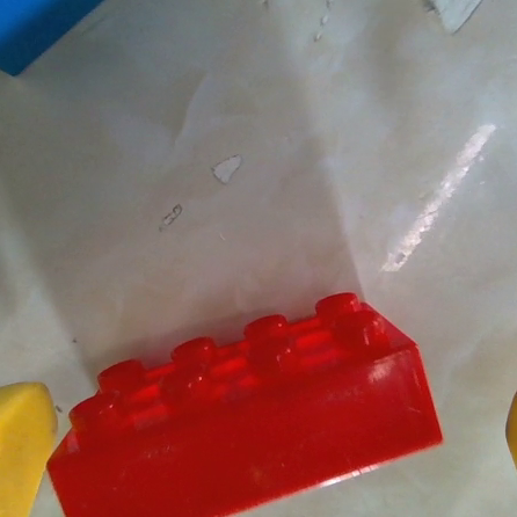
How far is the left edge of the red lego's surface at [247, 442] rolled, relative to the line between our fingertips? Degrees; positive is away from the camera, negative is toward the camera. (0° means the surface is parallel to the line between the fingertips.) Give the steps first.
Normal (right, down, forward): [0.05, 0.07, -1.00]
Line between the fingertips: [1.00, 0.01, -0.05]
Result: -6
